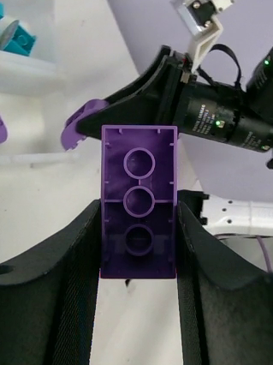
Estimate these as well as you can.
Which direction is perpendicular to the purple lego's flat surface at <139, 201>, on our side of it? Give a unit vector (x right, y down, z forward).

x=-0.05, y=-0.01, z=-1.00

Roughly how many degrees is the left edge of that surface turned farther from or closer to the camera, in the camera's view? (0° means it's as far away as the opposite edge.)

farther by 2°

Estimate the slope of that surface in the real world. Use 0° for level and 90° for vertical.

58°

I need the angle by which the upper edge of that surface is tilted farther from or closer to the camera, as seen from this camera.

closer by 3°

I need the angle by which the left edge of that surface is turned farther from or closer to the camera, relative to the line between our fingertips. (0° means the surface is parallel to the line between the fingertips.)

0°

